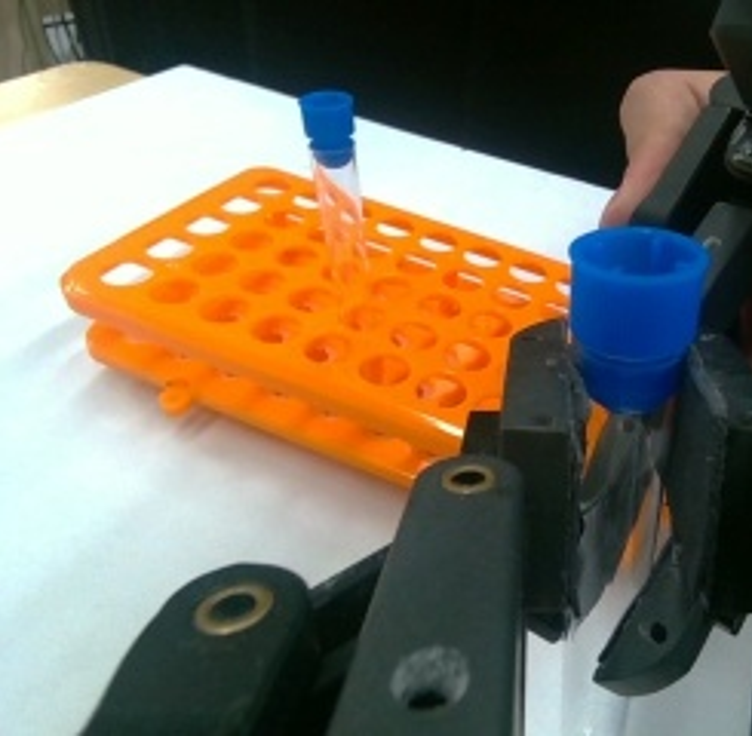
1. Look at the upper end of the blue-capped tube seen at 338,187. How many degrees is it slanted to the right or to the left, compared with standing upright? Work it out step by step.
Ends: upper 322,90; lower 354,276
Axis, lower to upper (right, down, forward): [-0.11, -0.71, -0.69]
Up: [-0.02, -0.74, -0.68]
Result: 6 degrees to the left
